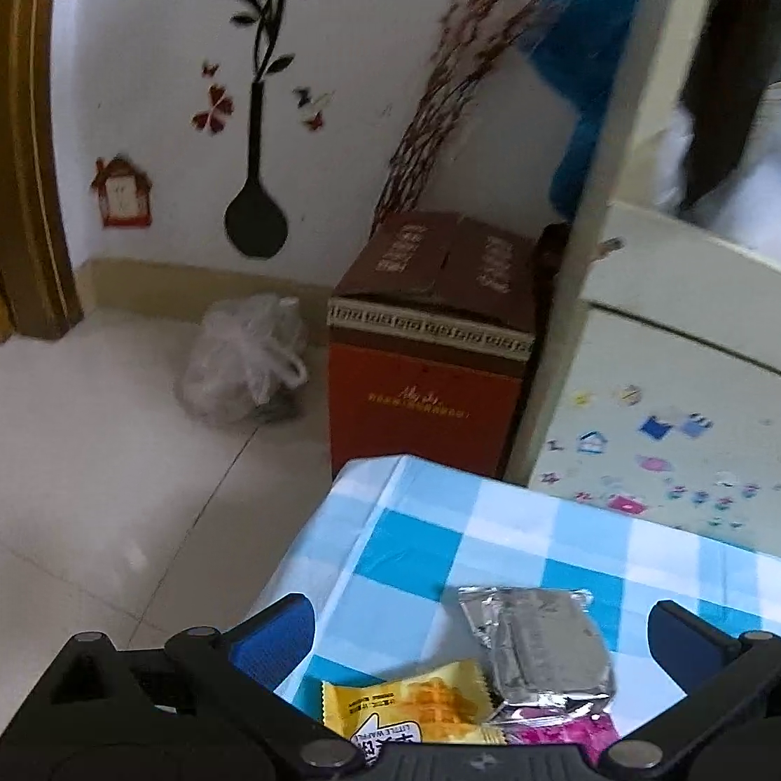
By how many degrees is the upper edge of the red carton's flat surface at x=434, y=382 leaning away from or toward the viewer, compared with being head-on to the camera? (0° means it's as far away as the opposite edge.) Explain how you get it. Normal (right, down, forward): [-0.23, 0.56, -0.80]
Result: Toward by 33 degrees
